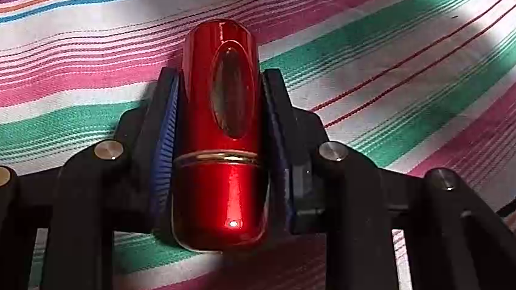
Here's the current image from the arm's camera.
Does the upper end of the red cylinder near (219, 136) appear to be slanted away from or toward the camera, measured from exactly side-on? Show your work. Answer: Ends: upper (220, 20); lower (218, 251)
Axis, lower to upper (right, down, forward): [-0.04, -0.96, 0.29]
Result: Away from the camera
